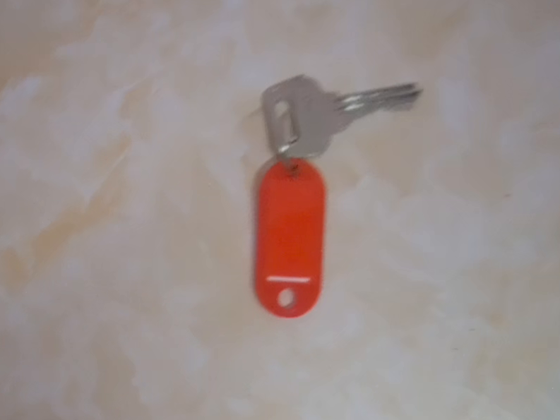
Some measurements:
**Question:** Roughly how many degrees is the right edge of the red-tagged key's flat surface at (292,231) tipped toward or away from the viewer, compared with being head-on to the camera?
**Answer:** away by 15 deg

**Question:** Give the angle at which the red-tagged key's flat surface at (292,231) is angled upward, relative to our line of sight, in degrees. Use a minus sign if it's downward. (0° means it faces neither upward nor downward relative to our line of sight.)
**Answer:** 13

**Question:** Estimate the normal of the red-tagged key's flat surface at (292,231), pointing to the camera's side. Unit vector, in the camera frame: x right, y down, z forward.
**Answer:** x=0.23, y=-0.25, z=-0.94

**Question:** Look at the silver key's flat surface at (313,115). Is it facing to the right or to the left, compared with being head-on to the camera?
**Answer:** right

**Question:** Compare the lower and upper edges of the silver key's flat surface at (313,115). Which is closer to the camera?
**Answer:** lower

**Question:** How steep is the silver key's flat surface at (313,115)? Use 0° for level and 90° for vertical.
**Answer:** 1 deg

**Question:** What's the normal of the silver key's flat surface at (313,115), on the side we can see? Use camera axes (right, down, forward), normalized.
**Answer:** x=0.24, y=-0.30, z=-0.92

